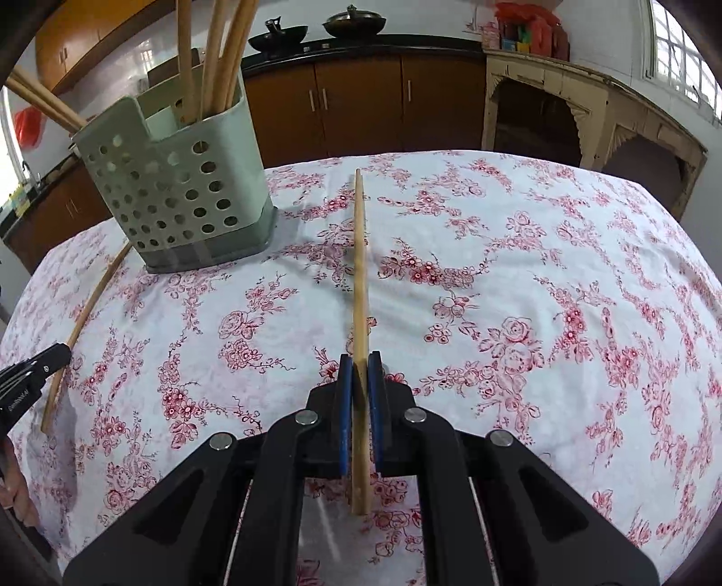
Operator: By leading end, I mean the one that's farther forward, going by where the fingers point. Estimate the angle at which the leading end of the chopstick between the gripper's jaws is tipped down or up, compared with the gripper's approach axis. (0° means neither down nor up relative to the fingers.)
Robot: Up by 36°.
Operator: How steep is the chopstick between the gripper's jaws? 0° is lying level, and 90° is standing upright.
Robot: 1°.
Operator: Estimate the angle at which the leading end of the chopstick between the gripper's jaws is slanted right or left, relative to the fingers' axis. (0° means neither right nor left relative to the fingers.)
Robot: 0°.
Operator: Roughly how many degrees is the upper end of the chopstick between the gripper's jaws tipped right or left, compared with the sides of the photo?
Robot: 0°.
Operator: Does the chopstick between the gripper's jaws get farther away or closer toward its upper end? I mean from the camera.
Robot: Farther away.
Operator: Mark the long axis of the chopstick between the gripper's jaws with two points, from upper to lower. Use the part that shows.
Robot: [359, 169] and [361, 515]
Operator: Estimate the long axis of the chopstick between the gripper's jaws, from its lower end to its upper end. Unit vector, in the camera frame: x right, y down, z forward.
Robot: x=-0.01, y=-0.78, z=0.63
